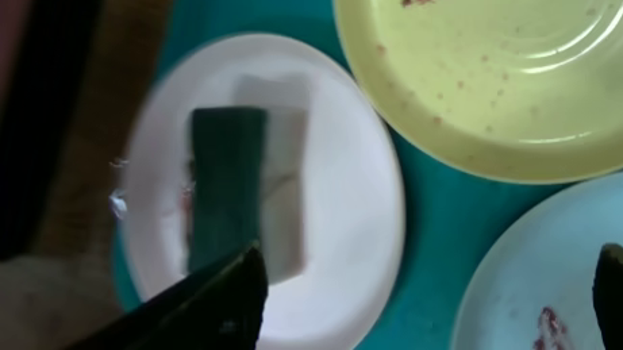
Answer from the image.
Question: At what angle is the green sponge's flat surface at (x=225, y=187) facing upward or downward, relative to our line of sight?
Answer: down by 6 deg

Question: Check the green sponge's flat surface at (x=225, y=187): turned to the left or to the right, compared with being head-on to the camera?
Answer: left

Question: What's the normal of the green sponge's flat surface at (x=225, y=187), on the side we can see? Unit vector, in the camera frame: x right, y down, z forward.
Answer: [-0.53, 0.07, -0.85]

